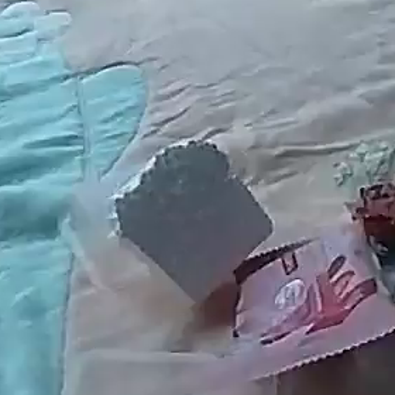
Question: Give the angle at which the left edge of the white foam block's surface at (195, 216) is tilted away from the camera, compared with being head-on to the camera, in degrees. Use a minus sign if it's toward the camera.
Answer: -21

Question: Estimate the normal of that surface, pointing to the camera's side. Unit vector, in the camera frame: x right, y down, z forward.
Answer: (0.36, -0.20, -0.91)

